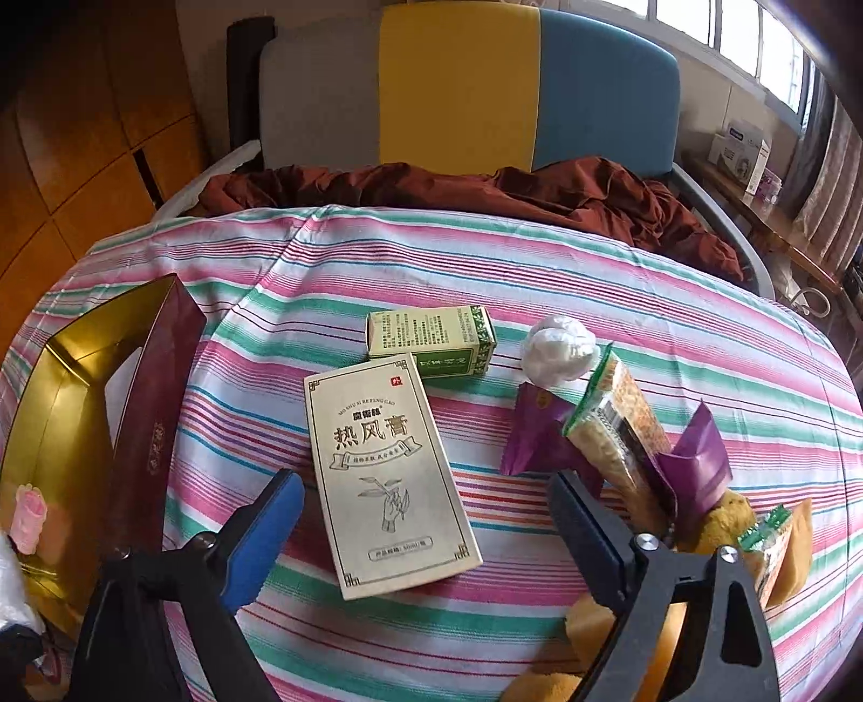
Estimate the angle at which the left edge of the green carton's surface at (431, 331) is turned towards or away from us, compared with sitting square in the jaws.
0 deg
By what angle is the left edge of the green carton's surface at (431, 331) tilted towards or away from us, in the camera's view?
towards us by 1 deg
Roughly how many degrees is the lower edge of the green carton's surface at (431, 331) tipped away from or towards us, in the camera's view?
towards us by 38 deg
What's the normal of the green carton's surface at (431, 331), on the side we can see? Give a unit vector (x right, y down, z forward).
x=0.02, y=-0.57, z=-0.82
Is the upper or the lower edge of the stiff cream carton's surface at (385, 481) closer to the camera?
the lower edge
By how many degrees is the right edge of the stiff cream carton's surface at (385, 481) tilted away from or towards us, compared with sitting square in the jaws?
0 deg
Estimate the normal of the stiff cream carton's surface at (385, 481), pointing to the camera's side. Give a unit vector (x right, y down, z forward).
x=0.03, y=-0.61, z=-0.79
